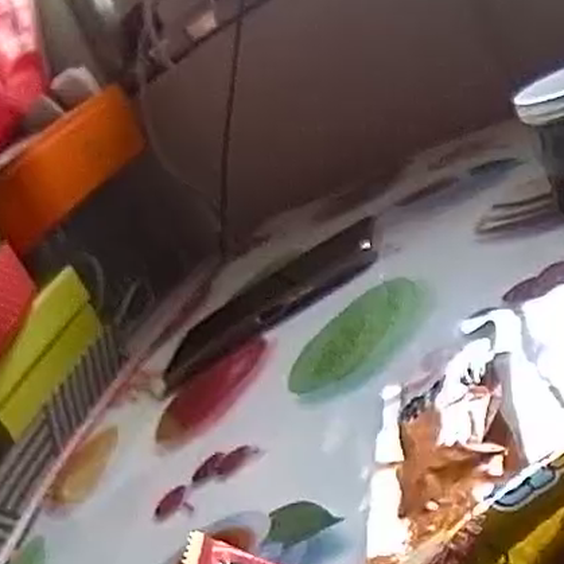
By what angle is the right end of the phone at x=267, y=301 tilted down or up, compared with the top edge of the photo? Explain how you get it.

Ends: right x=382, y=233; left x=157, y=377
Result: 33° up

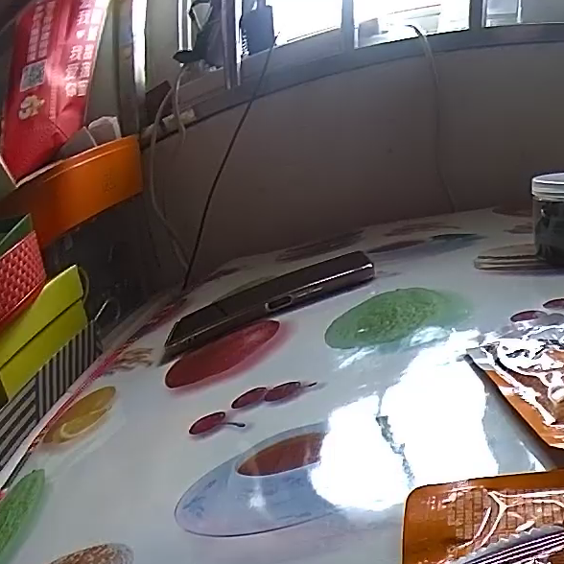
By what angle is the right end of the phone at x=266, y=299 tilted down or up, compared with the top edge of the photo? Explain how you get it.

Ends: right x=373, y=262; left x=162, y=346
Result: 22° up

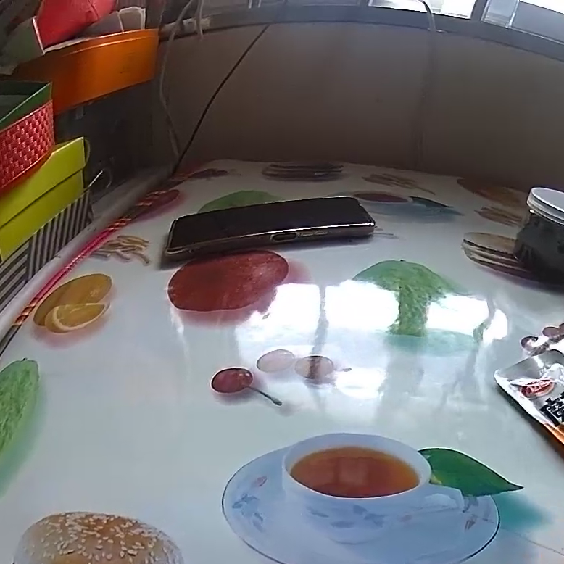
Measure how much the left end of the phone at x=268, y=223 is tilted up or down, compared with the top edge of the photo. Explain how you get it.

Ends: left x=163, y=243; right x=375, y=215
Result: 8° down

